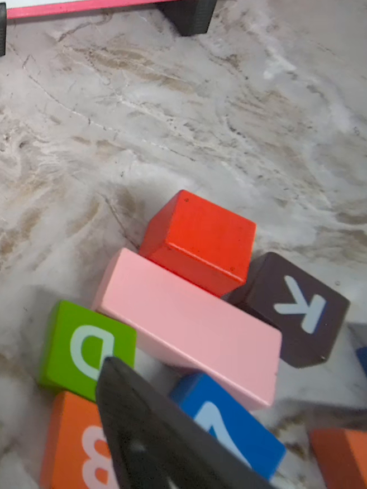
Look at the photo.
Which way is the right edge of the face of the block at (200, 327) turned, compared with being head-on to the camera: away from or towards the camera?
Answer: Away from the camera
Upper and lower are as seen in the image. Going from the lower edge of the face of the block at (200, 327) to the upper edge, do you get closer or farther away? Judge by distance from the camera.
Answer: Farther away
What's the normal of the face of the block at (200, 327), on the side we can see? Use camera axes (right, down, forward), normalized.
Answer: x=0.47, y=-0.44, z=-0.76
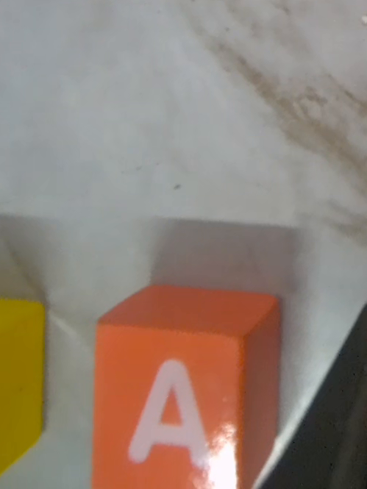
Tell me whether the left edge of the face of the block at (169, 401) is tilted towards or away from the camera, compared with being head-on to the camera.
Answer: Away from the camera
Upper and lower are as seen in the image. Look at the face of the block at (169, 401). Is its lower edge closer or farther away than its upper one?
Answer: Farther away
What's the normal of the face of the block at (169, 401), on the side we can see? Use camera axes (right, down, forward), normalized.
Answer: x=-0.54, y=0.31, z=-0.78
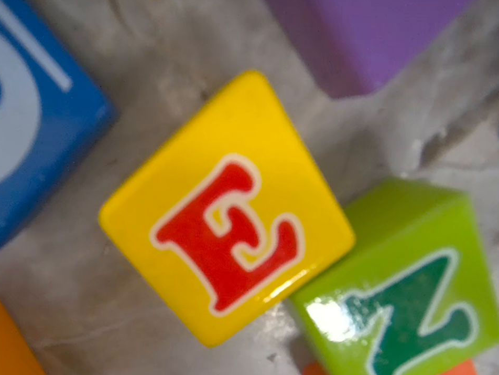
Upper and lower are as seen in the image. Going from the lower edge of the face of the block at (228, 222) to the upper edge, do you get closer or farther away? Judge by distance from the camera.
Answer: Closer
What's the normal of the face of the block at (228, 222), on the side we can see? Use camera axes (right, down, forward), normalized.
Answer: x=0.24, y=0.15, z=-0.96
